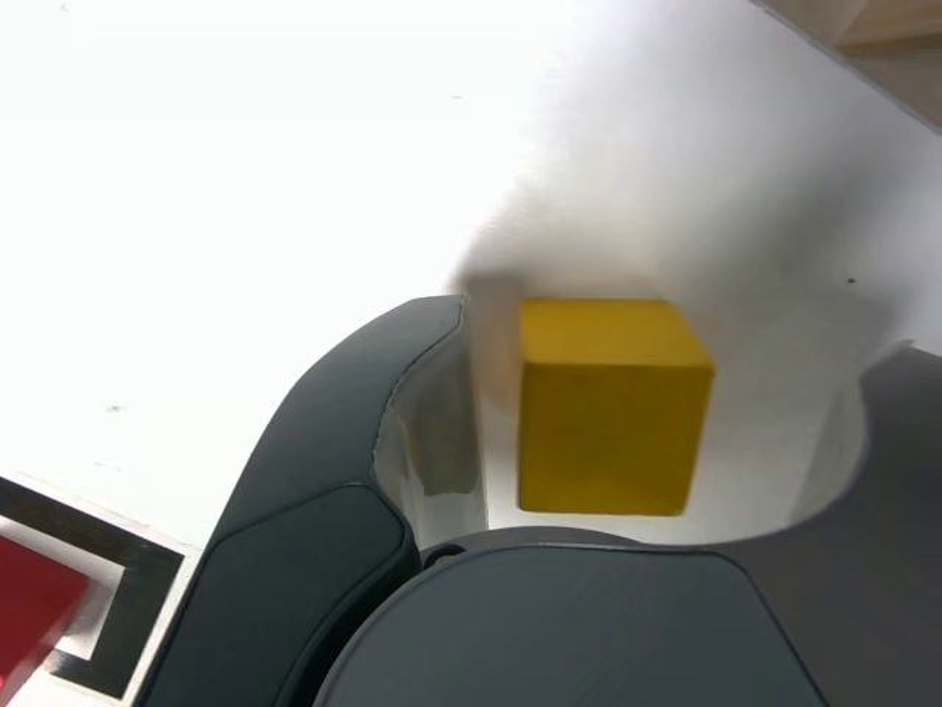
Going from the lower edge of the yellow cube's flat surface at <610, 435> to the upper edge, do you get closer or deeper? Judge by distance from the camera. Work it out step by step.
Normal (right, down, forward): x=-0.08, y=0.40, z=-0.91
Result: closer
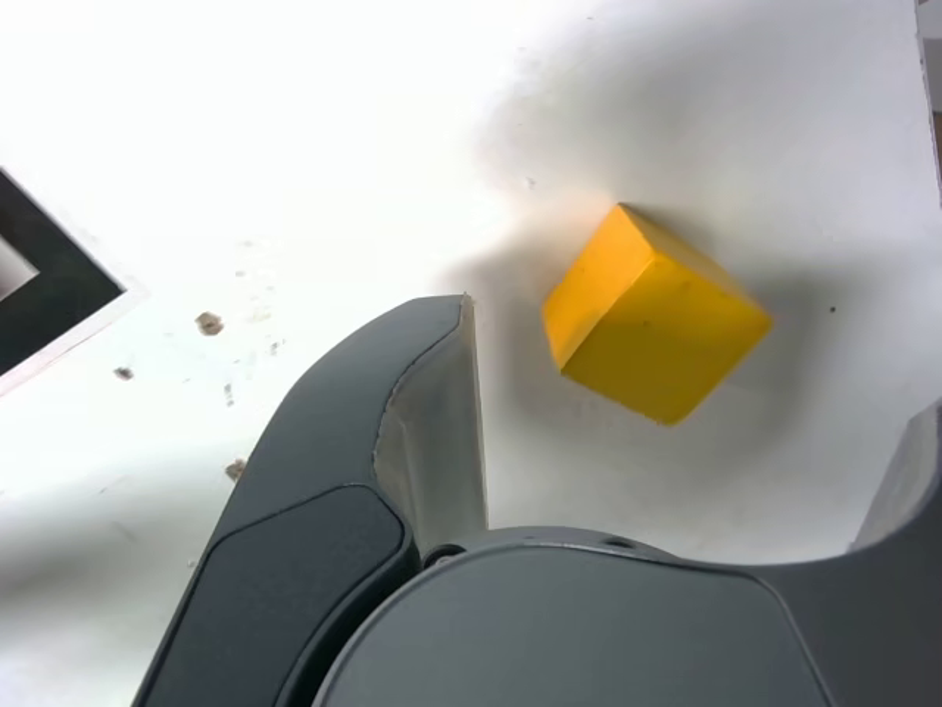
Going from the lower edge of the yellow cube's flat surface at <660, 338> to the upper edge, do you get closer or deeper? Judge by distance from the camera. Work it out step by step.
Normal (right, down, forward): x=0.01, y=0.52, z=-0.86
Result: closer
